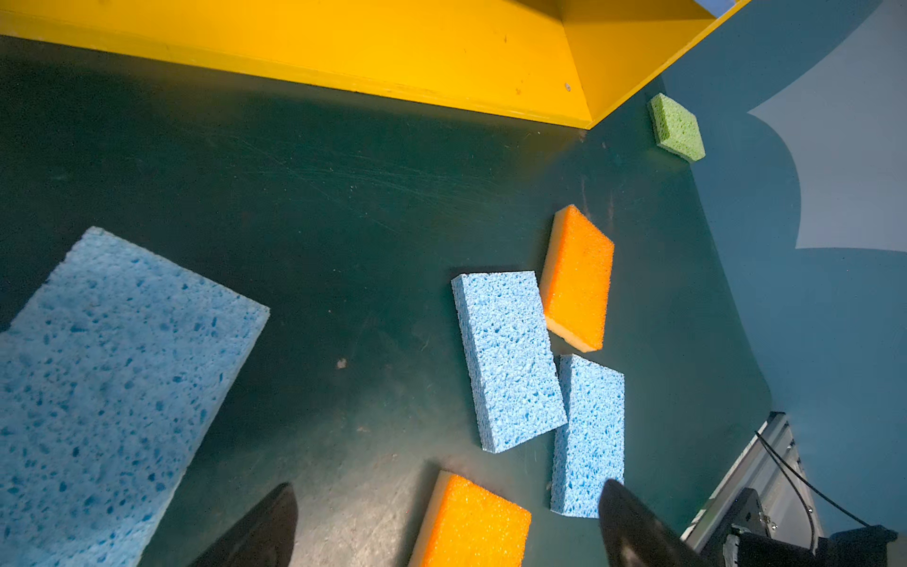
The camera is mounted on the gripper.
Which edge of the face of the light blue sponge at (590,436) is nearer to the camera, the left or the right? Left
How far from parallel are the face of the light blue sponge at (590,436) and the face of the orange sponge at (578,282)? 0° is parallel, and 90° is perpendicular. 2 degrees
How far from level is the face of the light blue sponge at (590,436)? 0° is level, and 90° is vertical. 0 degrees
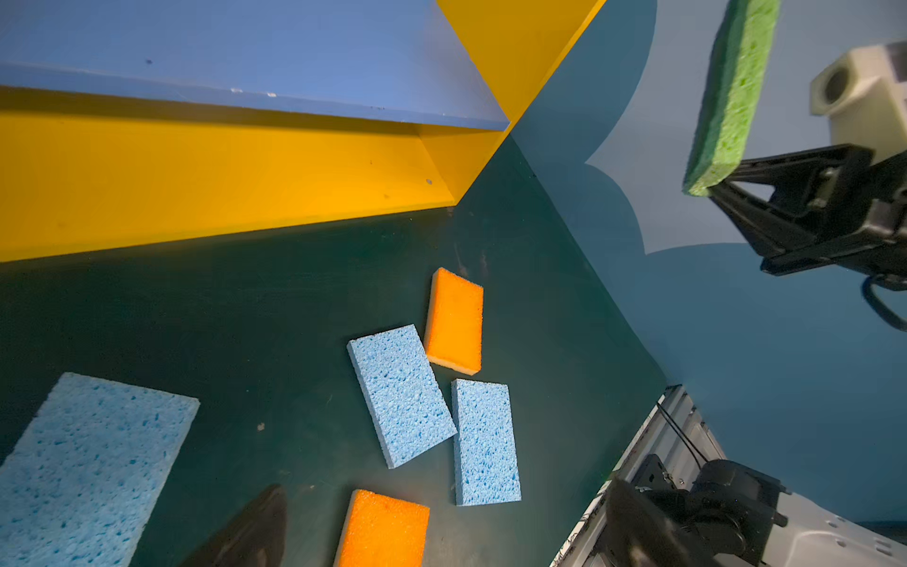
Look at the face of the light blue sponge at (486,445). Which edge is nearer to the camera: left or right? Left
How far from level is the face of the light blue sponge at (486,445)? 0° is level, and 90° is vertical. 1 degree
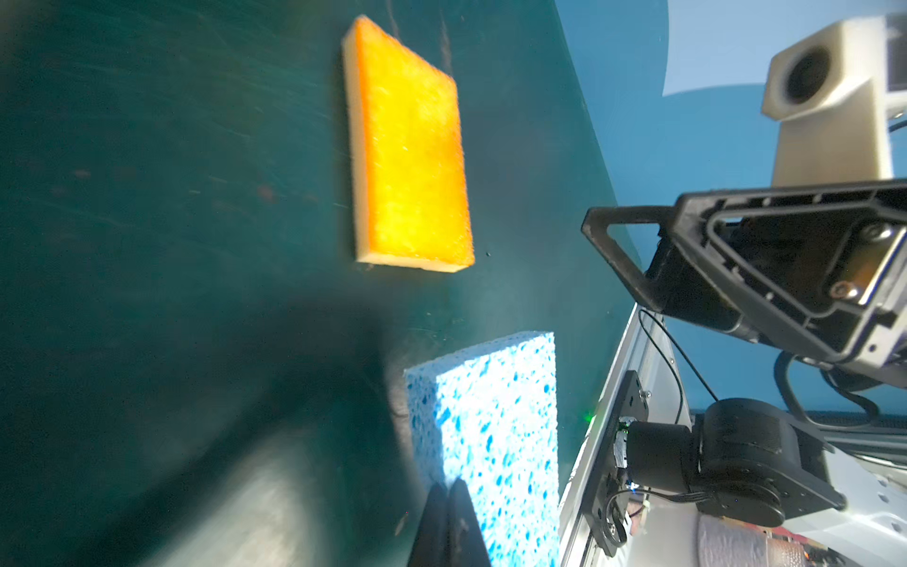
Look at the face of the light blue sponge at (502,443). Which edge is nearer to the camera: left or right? Left
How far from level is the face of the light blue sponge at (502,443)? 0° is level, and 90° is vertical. 7 degrees
